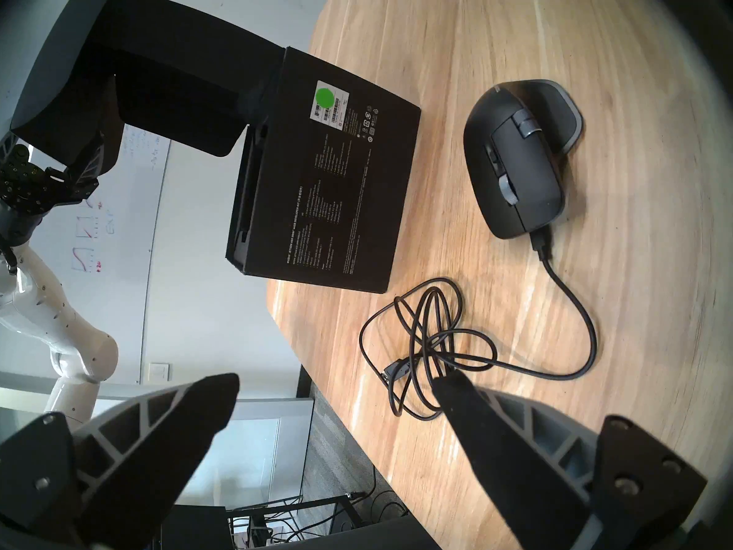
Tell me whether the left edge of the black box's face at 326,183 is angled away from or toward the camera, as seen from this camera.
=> toward
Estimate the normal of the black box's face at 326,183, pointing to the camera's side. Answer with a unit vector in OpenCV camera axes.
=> (0.51, 0.11, -0.85)
